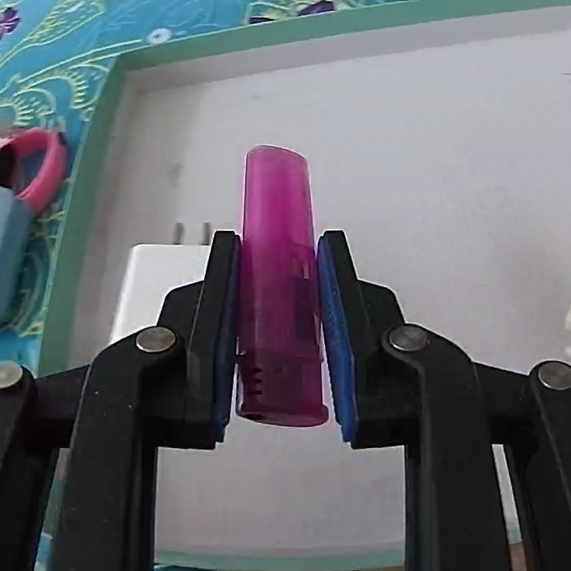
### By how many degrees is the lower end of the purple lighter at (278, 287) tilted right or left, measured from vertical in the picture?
0 degrees.

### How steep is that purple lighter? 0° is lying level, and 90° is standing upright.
5 degrees.

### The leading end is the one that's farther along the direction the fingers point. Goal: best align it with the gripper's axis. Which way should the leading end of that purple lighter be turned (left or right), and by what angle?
Turn it left by 1 degree.

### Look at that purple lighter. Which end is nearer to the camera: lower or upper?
The lower end.

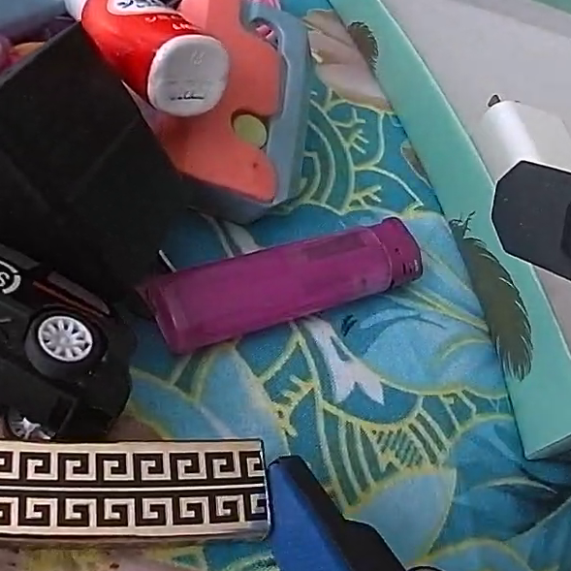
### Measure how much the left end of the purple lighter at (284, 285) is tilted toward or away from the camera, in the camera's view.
Toward the camera by 33 degrees.

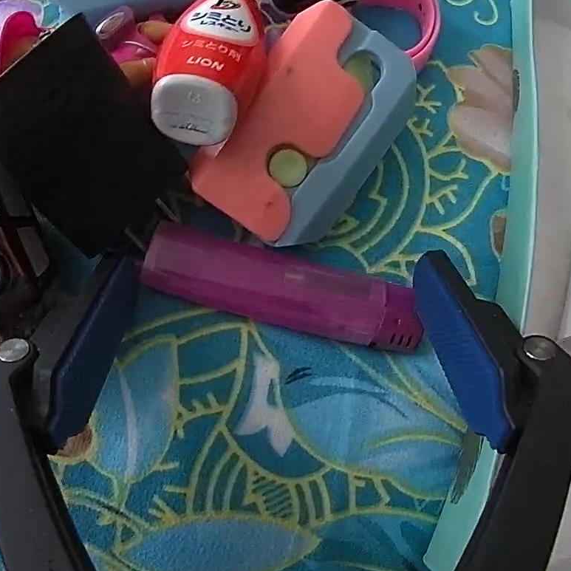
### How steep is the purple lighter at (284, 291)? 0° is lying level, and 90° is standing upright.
1 degree.

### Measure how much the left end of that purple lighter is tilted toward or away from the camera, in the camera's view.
Toward the camera by 1 degree.

